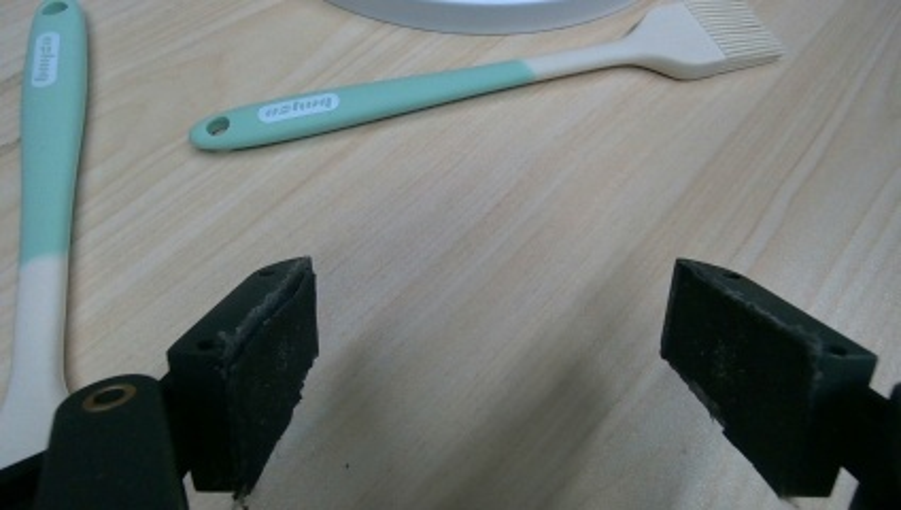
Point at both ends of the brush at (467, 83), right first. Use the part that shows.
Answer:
(783, 22) and (189, 138)
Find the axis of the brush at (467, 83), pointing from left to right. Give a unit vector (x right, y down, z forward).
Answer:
x=0.95, y=-0.25, z=0.16
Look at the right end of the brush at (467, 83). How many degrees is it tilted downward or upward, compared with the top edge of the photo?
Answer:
upward by 11 degrees
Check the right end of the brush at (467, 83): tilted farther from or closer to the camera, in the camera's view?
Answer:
farther from the camera
